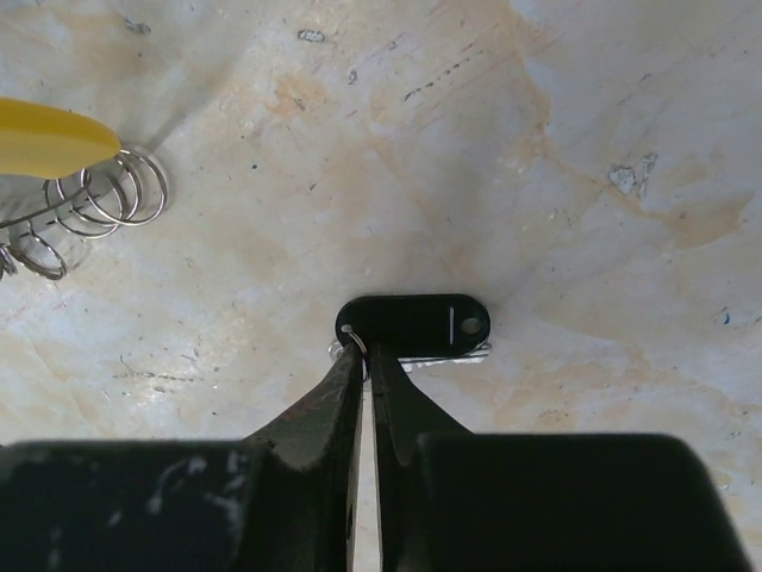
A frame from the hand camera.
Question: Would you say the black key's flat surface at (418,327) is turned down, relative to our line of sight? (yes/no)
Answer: Yes

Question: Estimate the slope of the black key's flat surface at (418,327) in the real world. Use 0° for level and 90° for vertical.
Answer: 12°

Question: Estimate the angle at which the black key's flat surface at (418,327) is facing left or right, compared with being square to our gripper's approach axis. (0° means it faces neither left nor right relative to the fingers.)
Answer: 7° left

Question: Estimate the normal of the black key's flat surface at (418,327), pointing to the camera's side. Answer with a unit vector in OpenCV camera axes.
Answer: [-0.09, 0.34, -0.94]

